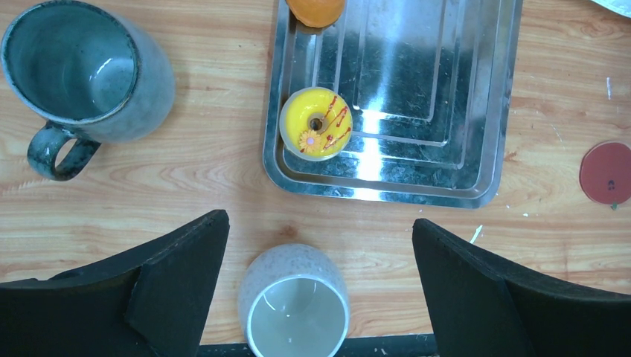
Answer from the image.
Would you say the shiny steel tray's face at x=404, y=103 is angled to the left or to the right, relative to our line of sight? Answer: right
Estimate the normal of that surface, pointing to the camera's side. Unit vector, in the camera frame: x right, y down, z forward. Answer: x=0.16, y=0.04, z=-0.99
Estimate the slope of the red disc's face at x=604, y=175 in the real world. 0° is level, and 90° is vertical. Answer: 0°
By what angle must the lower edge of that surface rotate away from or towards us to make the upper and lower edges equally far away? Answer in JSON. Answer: {"turn": "towards", "degrees": 4}
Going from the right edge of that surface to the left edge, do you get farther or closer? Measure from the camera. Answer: closer
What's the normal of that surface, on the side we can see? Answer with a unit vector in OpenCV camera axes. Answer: x=0.16, y=0.05, z=-0.99
